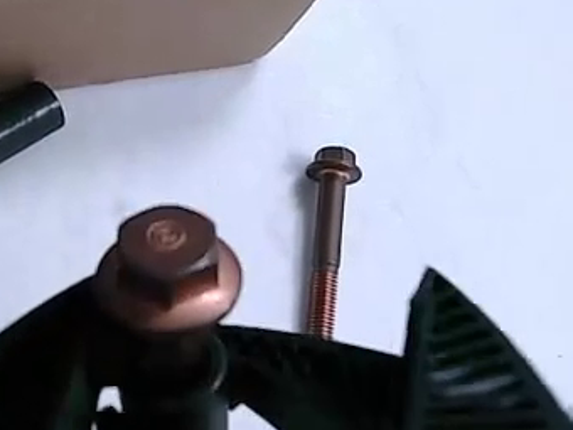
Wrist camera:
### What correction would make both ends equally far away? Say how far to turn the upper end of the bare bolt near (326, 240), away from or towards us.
Turn it towards us by 16 deg.

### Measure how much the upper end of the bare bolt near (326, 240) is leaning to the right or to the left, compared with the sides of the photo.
To the right by 5 deg.

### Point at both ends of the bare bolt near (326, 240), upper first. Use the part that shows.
(335, 145) and (318, 337)

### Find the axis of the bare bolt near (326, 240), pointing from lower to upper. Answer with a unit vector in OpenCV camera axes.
(0.10, -0.95, 0.30)

